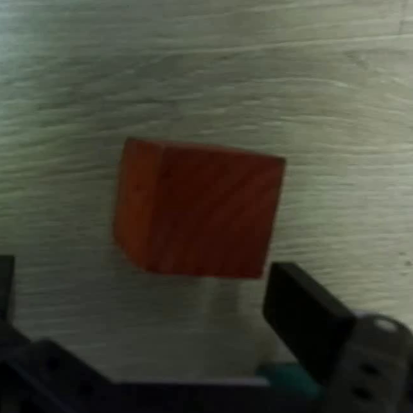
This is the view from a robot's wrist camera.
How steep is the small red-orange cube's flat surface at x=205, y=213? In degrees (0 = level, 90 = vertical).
4°
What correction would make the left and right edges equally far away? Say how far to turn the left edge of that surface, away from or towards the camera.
Turn it away from the camera by 21°
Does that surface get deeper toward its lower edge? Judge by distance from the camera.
Yep
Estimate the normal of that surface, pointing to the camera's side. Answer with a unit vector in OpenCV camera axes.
(0.35, 0.16, -0.92)
